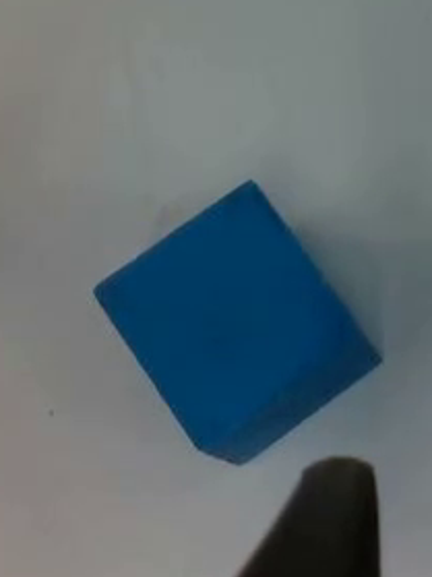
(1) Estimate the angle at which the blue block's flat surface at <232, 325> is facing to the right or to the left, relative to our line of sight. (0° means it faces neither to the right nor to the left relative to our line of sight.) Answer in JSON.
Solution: {"direction": "left", "degrees": 15}
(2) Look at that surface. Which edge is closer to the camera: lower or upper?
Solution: The lower edge
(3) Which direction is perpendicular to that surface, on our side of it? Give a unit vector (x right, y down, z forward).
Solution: [-0.26, -0.22, -0.94]
